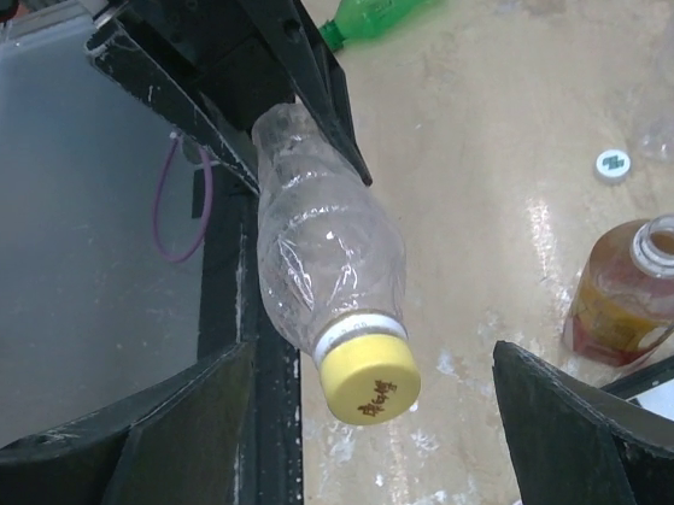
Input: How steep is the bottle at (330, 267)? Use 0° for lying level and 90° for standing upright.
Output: 16 degrees
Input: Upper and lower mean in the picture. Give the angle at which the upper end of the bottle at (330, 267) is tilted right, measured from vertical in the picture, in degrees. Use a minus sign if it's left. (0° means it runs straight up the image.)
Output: -18
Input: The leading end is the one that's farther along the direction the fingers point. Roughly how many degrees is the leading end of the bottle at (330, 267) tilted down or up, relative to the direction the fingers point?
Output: 1 degree down
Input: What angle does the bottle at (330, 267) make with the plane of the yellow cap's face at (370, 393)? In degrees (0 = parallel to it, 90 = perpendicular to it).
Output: 76 degrees
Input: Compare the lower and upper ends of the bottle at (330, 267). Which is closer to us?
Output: lower
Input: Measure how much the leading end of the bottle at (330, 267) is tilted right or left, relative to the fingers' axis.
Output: 17 degrees left
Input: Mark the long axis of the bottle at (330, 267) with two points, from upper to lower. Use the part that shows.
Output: (276, 105) and (381, 421)
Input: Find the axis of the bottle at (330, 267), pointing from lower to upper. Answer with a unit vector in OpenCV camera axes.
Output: [-0.24, -0.67, 0.71]
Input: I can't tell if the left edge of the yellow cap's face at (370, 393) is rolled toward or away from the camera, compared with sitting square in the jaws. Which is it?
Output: toward
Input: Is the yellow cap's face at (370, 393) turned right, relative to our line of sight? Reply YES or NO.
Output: YES
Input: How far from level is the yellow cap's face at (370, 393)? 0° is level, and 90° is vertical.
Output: 60 degrees
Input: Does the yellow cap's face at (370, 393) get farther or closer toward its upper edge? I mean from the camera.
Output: closer
